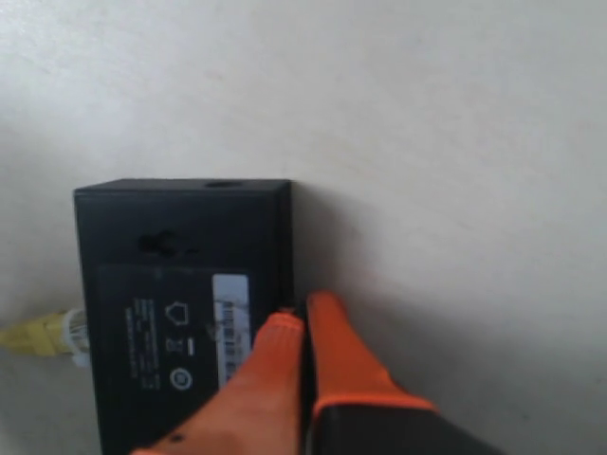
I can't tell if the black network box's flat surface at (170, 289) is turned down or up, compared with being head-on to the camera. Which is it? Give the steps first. Normal (right, down, forward): x=-0.21, y=0.23, z=-0.95
Result: down
